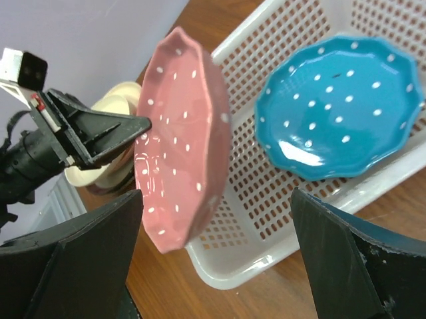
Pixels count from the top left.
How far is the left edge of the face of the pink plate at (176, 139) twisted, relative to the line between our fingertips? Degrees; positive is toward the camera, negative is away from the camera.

-59

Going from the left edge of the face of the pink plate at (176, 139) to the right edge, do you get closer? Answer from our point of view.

Yes

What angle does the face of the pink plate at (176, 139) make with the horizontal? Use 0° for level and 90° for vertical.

28°

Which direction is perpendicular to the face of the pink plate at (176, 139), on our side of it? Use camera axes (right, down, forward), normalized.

(-0.87, -0.04, -0.49)

